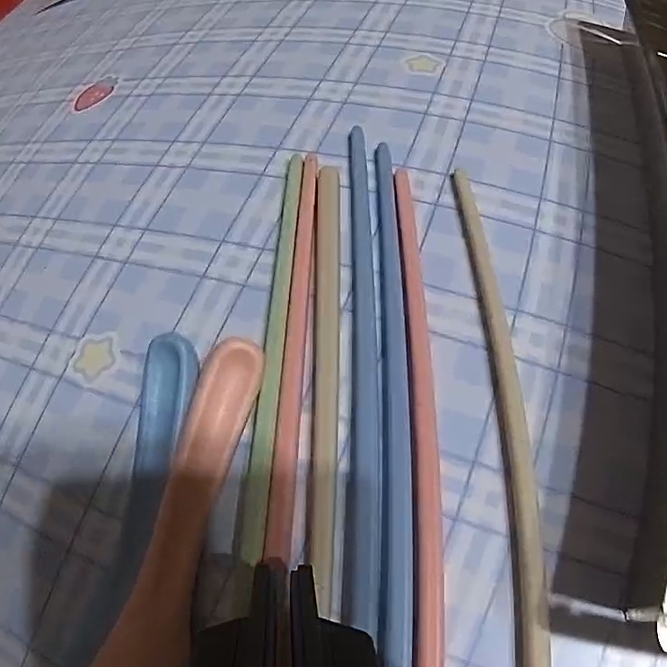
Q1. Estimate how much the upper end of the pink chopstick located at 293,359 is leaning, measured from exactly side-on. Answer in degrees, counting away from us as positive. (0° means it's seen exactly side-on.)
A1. 32

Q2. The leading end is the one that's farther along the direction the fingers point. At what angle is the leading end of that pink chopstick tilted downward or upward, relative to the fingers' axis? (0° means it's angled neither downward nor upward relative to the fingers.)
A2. Upward by 56 deg

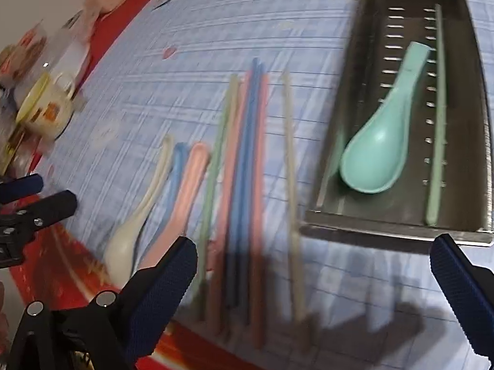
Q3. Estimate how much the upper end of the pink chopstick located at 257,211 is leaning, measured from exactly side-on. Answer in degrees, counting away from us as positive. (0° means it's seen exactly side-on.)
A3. 25

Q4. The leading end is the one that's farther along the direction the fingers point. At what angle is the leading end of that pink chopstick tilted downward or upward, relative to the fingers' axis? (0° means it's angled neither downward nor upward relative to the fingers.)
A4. Upward by 45 deg

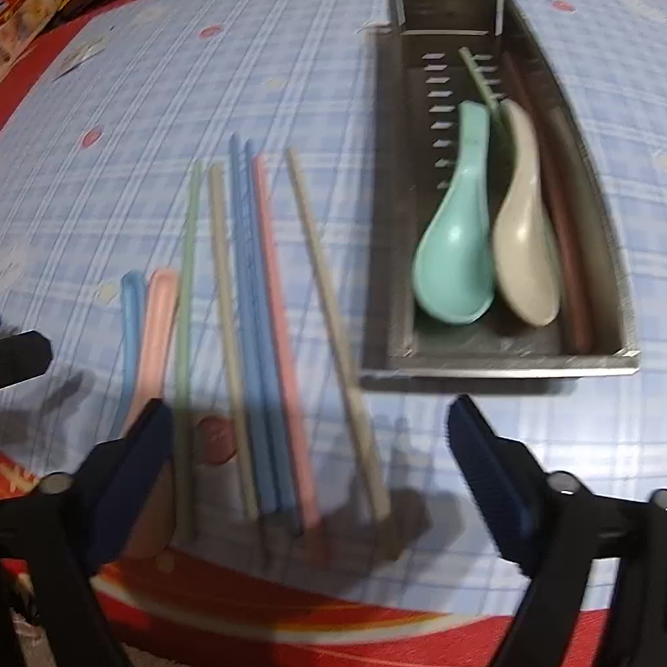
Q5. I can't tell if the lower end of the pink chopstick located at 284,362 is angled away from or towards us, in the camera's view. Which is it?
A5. Towards us

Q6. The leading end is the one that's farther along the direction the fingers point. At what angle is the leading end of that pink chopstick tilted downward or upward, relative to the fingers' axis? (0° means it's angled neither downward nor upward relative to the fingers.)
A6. Upward by 48 deg

